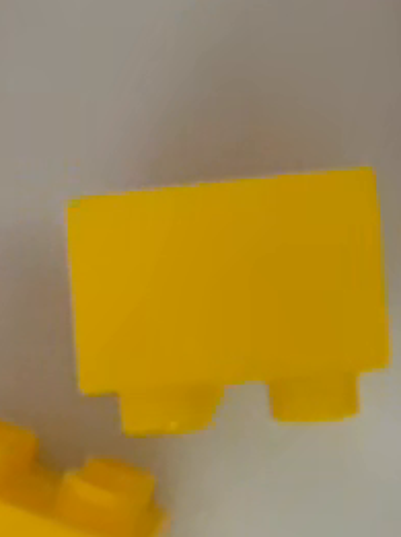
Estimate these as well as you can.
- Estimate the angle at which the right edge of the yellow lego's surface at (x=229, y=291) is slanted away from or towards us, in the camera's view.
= 3 degrees towards us
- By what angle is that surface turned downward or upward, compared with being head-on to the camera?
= 1 degree downward
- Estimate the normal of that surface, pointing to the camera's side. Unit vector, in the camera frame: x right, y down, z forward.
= [-0.07, 0.00, -1.00]
